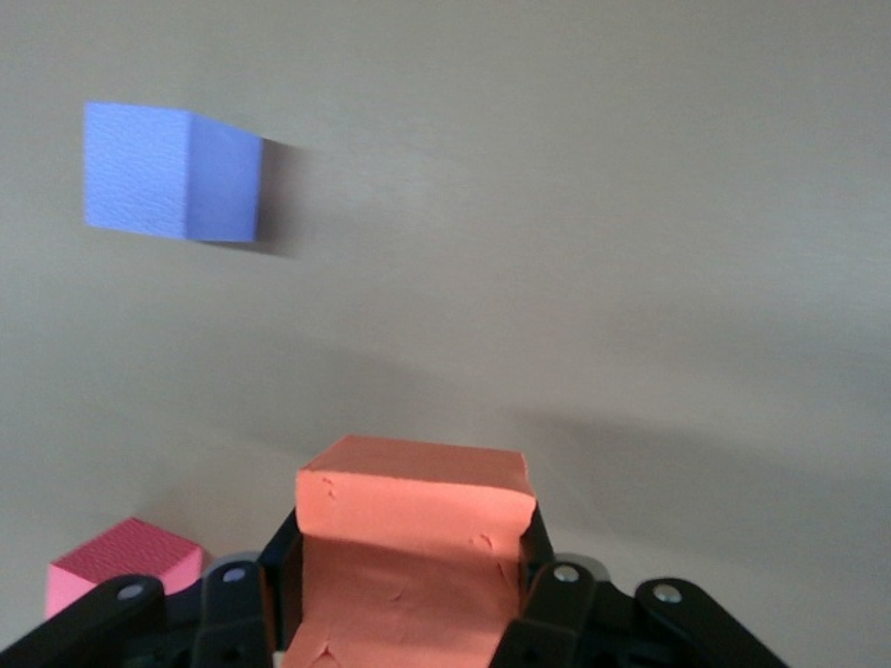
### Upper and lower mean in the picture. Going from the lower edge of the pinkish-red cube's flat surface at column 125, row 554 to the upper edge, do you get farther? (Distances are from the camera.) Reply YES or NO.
YES

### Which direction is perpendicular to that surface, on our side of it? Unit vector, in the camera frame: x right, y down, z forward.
x=0.22, y=-0.95, z=-0.24

